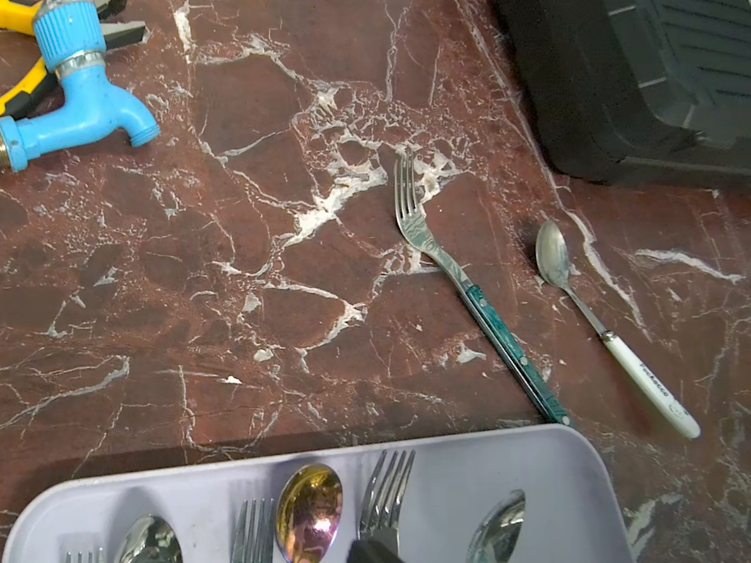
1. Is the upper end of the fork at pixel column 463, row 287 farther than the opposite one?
No
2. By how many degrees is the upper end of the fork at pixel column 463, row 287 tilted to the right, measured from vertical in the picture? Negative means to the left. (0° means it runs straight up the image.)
-36
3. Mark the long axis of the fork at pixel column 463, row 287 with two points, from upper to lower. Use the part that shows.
column 378, row 171 and column 565, row 426
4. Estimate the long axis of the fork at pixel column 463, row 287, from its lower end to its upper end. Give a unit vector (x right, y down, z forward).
(-0.56, -0.83, -0.09)
